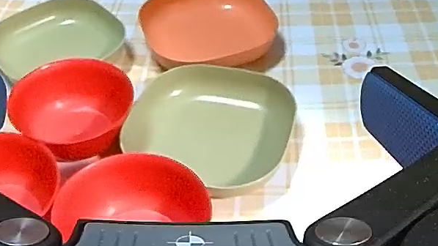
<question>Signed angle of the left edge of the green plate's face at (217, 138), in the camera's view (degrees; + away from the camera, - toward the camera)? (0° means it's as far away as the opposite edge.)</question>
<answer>2</answer>
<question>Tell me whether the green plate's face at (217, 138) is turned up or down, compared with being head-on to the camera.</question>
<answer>Up</answer>
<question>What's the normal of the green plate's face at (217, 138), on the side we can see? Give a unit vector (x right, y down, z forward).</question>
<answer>x=-0.03, y=-0.64, z=-0.77</answer>
